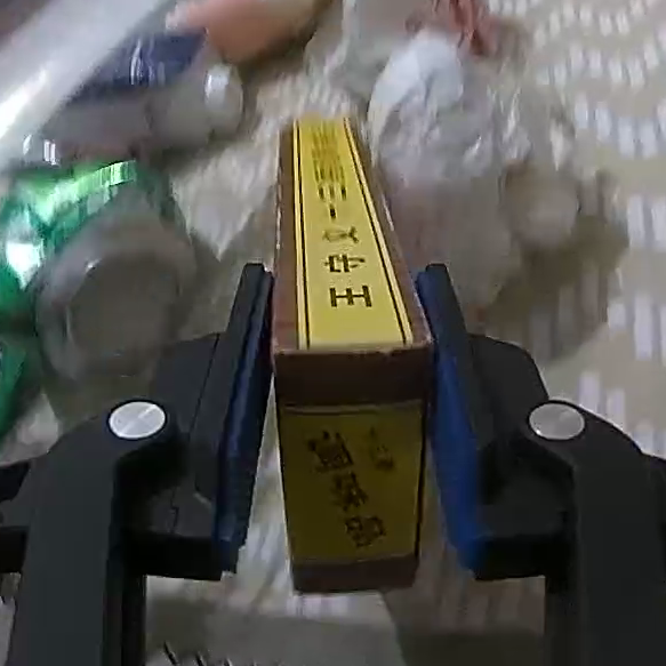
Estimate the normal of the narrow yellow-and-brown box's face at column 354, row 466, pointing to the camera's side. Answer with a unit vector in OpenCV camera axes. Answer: [0.03, 0.48, -0.88]
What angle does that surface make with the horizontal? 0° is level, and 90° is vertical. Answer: 70°
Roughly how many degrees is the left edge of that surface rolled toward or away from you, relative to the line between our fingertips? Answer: Toward by 2°
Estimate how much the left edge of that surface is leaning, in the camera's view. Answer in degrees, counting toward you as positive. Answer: 4
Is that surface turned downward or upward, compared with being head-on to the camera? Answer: Down
